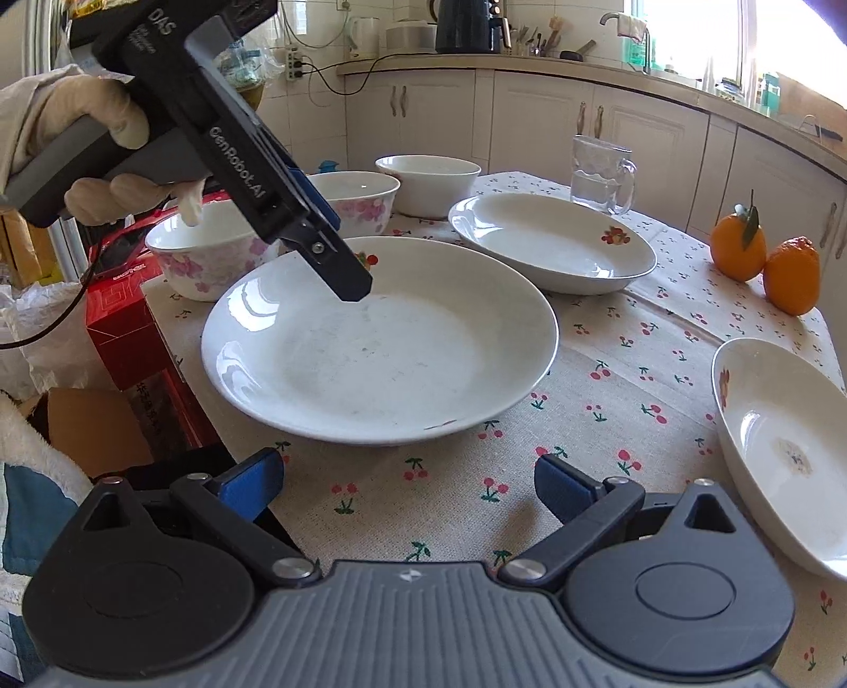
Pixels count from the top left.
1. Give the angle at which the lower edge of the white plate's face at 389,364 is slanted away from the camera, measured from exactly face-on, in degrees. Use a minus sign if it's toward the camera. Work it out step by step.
Normal (right, down, forward): x=0.02, y=-0.77, z=-0.64
Result: -47
